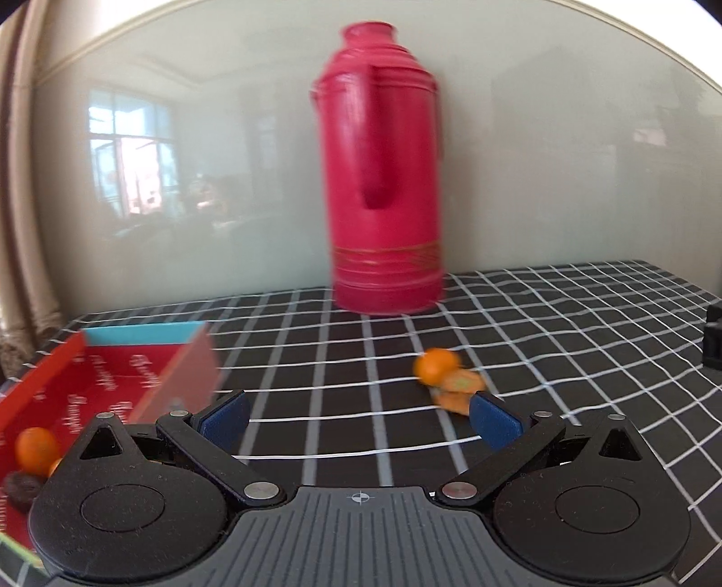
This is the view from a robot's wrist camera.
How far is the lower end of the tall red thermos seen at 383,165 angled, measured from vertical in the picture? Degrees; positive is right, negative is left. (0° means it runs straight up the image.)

5

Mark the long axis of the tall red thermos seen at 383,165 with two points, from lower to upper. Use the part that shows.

392,314 and 369,21

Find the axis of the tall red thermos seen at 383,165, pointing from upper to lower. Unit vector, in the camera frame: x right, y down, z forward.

(0.09, 0.91, 0.40)

